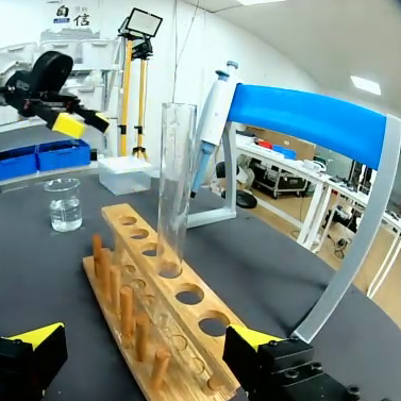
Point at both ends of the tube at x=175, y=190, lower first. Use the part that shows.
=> x=170, y=278 and x=178, y=104
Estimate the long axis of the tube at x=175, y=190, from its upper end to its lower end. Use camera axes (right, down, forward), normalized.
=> (-0.11, 0.90, 0.42)
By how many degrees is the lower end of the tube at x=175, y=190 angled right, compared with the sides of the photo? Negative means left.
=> -3
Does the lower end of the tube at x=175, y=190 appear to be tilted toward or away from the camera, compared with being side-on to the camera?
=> away
